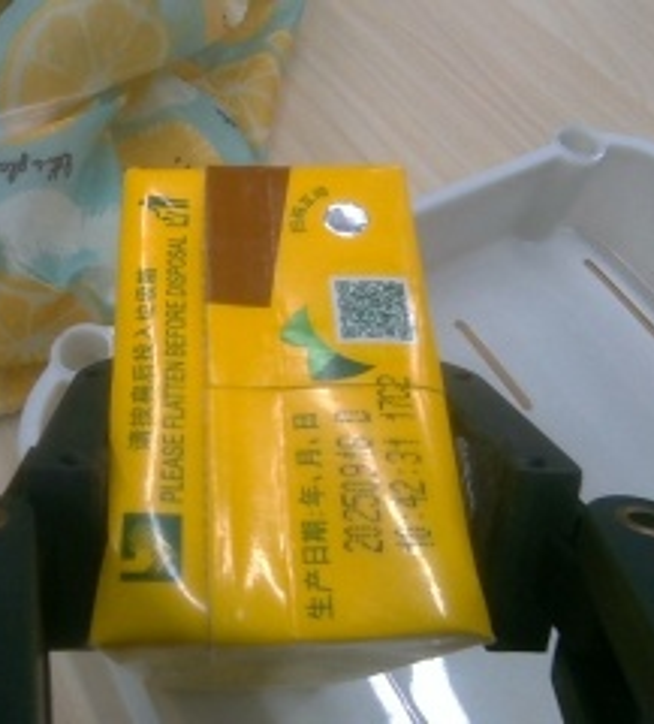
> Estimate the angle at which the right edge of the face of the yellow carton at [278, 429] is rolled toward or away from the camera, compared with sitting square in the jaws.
Toward the camera by 3°
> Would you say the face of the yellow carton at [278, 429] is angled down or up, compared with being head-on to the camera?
Up
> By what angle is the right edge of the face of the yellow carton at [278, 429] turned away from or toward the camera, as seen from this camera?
Away from the camera by 3°
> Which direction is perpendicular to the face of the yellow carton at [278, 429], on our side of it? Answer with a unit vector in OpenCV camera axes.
x=0.12, y=-0.41, z=-0.90
